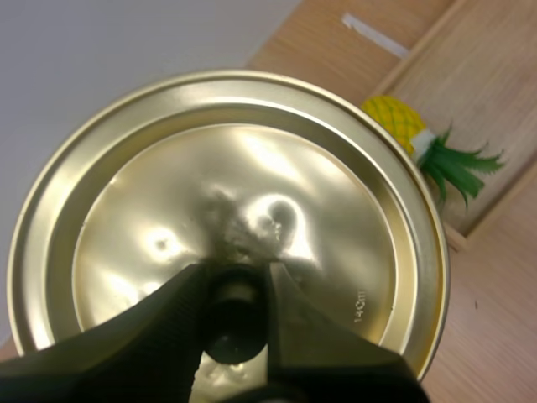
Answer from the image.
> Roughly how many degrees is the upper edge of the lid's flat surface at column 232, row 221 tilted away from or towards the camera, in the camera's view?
Towards by 6°
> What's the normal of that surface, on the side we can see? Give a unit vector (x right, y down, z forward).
[0.00, 0.04, -1.00]
